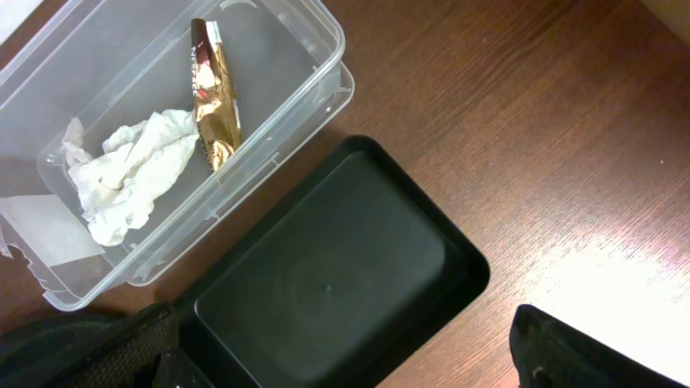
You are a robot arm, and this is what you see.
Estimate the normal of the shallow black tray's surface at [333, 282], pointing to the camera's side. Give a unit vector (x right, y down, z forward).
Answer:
x=-0.07, y=-0.02, z=-1.00
